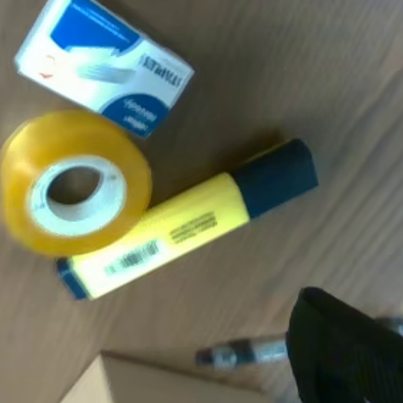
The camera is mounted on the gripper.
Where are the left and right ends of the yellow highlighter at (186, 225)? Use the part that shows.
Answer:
(67, 292) and (311, 154)
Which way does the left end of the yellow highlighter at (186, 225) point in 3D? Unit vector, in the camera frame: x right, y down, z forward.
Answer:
x=-0.86, y=0.50, z=-0.12
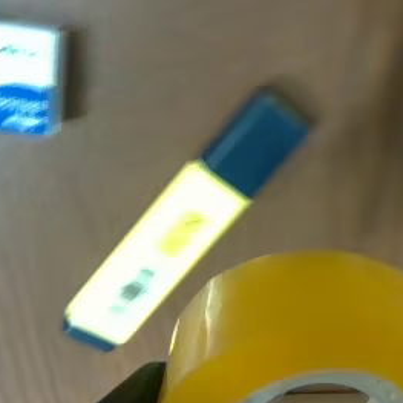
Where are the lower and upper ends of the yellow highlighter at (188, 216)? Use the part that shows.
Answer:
(78, 341) and (290, 103)
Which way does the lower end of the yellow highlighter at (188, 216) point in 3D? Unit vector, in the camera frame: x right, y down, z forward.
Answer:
x=-0.63, y=0.73, z=0.25
